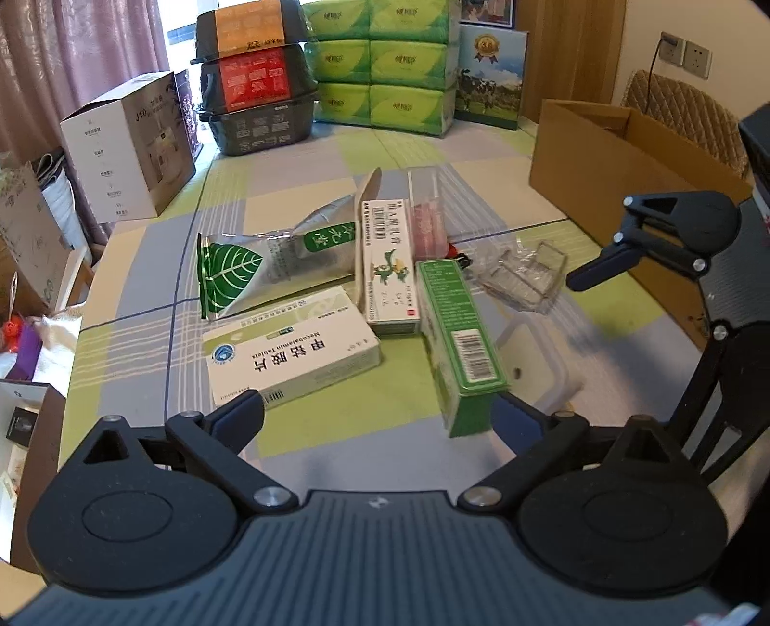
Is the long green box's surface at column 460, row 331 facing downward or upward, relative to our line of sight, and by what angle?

Upward by 41 deg.

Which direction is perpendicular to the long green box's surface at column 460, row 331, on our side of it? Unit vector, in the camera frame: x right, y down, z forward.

[-0.02, -0.69, -0.72]

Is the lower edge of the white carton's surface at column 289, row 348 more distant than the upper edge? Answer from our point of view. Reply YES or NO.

NO

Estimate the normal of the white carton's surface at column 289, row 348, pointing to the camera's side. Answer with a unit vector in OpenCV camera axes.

[0.00, -0.69, -0.73]

